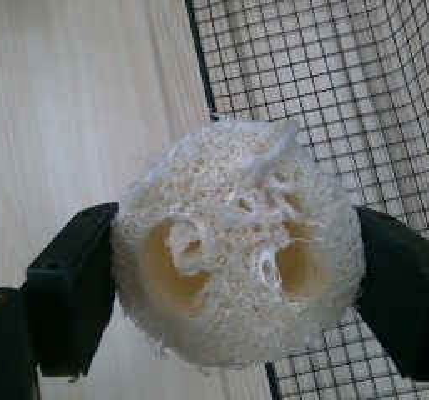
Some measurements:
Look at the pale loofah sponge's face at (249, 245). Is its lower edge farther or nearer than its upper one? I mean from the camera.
farther

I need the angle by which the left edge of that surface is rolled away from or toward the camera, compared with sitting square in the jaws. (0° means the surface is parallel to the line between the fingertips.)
away by 3 degrees

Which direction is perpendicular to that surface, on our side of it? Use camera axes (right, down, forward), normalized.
[0.01, 0.16, -0.99]

